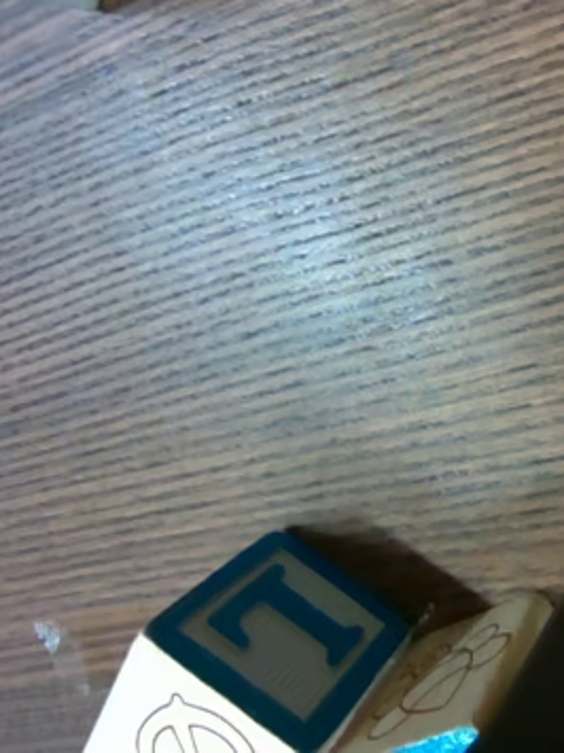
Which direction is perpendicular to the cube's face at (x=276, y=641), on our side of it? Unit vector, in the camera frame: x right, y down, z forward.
x=0.34, y=-0.78, z=-0.53
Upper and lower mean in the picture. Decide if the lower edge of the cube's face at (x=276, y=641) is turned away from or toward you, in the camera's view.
toward
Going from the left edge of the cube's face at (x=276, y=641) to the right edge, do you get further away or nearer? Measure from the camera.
further away
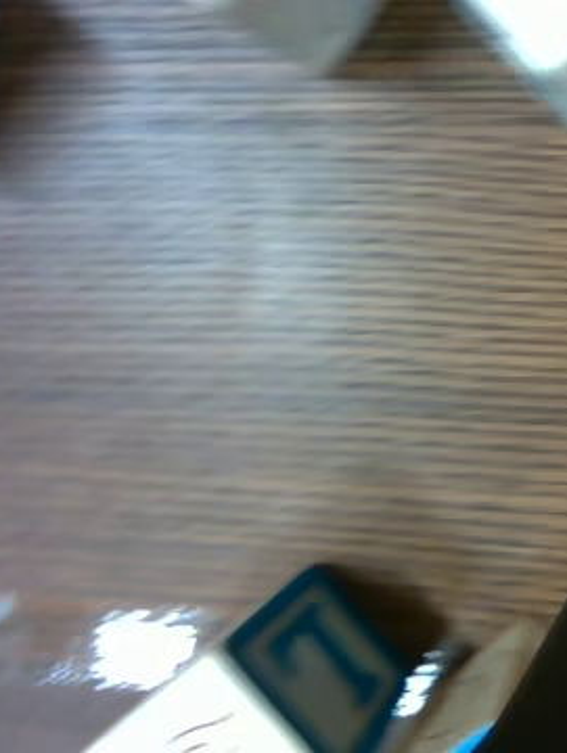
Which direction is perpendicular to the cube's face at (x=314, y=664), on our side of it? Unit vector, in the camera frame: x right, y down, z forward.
x=0.64, y=-0.62, z=-0.46
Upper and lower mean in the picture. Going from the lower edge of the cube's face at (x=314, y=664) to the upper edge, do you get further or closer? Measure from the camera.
further
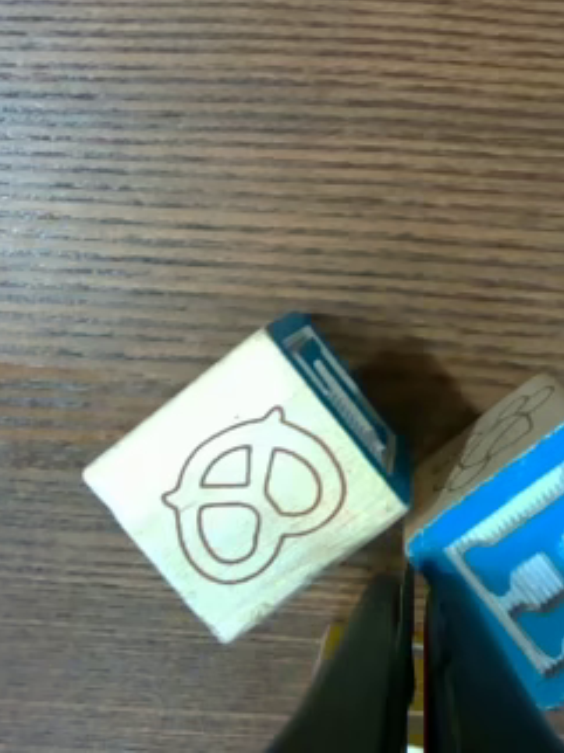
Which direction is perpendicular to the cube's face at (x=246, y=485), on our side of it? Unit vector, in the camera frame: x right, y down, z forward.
x=-0.19, y=0.17, z=-0.97
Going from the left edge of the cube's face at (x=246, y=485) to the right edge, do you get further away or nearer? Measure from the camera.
nearer
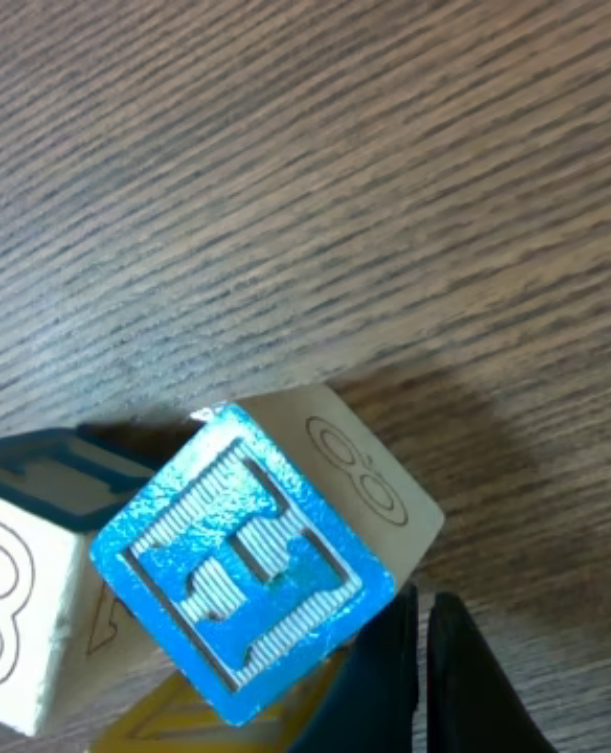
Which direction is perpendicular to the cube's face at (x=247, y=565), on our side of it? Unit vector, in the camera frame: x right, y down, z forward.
x=-0.37, y=0.07, z=-0.93
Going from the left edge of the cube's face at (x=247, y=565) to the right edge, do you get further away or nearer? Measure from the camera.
nearer
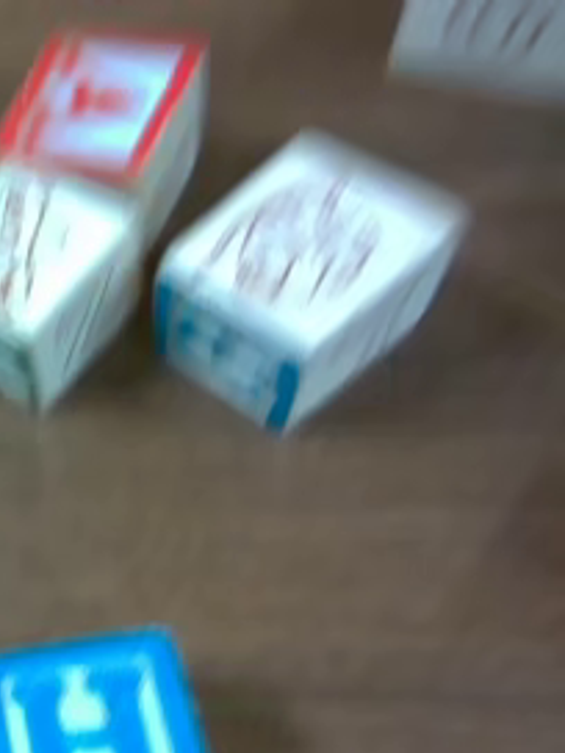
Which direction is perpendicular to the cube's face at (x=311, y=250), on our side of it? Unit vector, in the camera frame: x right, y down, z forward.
x=0.09, y=-0.46, z=-0.88
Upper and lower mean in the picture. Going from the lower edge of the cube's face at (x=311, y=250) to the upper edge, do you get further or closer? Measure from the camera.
further
